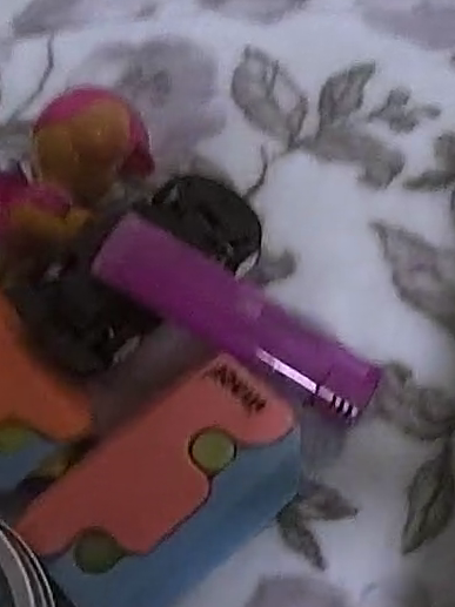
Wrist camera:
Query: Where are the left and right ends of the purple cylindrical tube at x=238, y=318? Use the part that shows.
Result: x=105, y=238 and x=370, y=400
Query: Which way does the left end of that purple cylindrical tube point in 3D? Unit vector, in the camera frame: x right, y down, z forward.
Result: (-0.85, -0.52, -0.03)
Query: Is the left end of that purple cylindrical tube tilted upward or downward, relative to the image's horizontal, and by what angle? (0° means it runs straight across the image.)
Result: upward by 31 degrees
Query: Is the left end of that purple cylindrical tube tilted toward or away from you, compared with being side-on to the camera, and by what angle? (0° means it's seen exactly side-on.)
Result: toward me by 3 degrees
